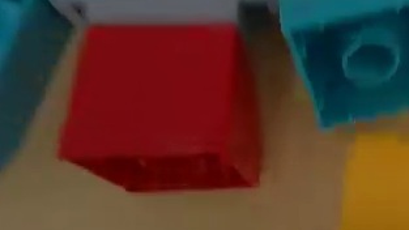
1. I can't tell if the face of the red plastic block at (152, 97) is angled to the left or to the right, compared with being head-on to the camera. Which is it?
left
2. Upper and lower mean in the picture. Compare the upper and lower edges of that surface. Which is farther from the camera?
the upper edge
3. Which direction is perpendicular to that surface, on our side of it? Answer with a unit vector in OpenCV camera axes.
[-0.33, -0.31, -0.89]
